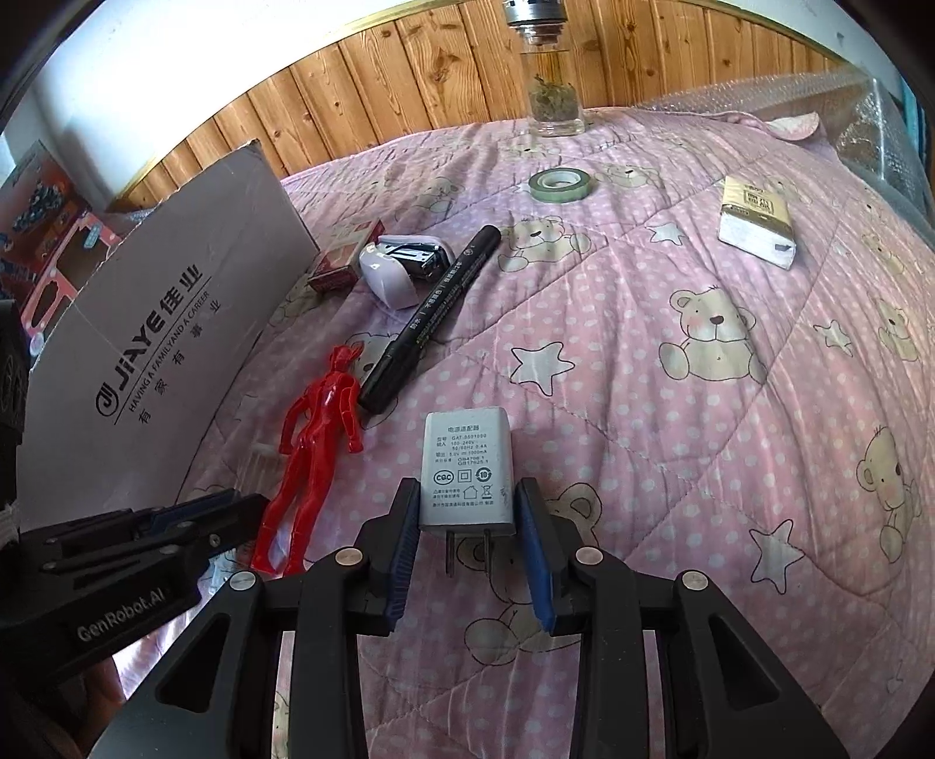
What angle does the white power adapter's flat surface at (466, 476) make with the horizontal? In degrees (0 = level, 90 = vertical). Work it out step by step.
Normal (right, down, forward): [-0.19, -0.61, -0.77]
Up: [-0.24, -0.58, -0.78]
Result: 4 degrees
